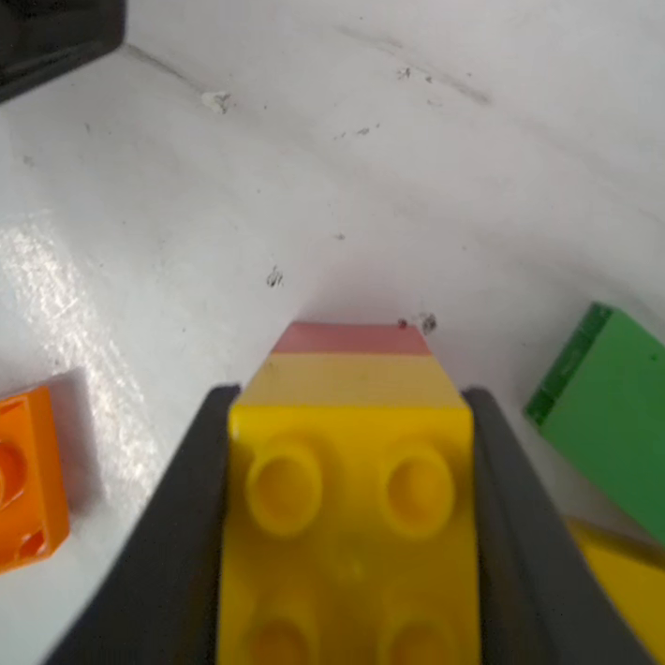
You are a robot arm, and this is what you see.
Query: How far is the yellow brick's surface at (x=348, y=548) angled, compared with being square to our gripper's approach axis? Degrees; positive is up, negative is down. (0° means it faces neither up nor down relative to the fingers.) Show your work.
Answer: Normal (right, down, forward): [-0.02, 0.09, -1.00]
Fingers: [0.03, -0.73, 0.68]
Result: 42
